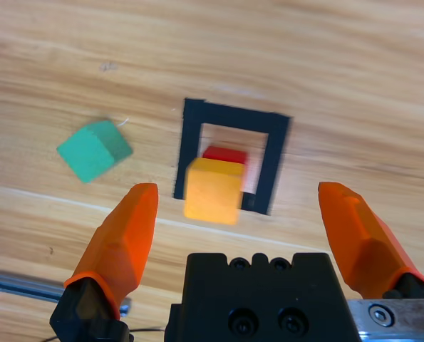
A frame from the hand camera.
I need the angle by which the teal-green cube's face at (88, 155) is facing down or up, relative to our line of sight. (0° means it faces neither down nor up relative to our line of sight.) 15° down.
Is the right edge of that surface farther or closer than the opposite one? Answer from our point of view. Closer.
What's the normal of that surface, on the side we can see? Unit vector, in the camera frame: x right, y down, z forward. x=-0.13, y=0.27, z=-0.95
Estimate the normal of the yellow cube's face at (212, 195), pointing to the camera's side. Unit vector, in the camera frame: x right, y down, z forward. x=-0.15, y=0.25, z=-0.96
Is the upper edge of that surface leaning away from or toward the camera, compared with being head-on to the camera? Toward.
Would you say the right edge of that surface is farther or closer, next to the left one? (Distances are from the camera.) Closer.
